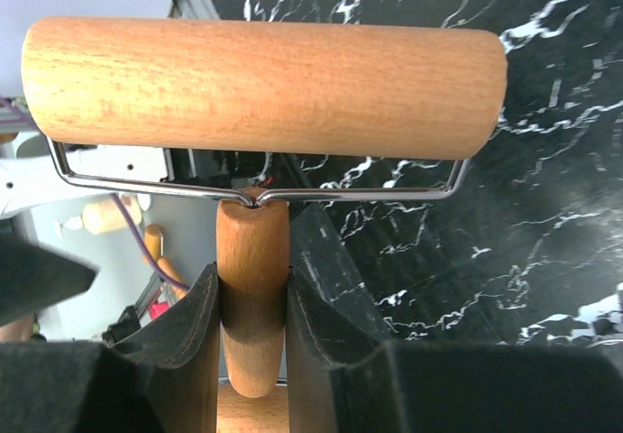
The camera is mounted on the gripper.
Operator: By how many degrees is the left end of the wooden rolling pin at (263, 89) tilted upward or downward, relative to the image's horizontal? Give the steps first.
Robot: Ends: left (22, 79); right (502, 100)
Result: Up by 2 degrees.
